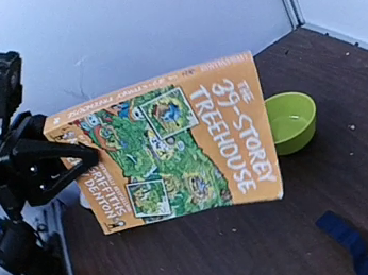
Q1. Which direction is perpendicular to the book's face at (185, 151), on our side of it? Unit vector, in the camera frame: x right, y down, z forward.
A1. x=-0.16, y=0.35, z=-0.92

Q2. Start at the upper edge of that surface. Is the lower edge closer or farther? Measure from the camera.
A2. farther

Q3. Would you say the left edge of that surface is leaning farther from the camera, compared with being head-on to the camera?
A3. yes

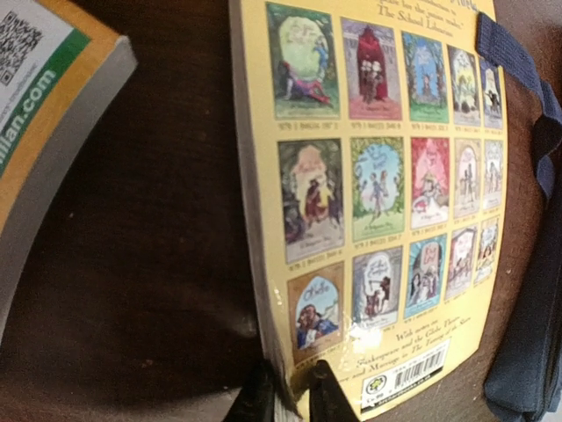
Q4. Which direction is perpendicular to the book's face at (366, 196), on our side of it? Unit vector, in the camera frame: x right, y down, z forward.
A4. x=0.36, y=0.18, z=-0.91

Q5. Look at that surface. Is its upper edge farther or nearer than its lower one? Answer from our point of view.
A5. nearer

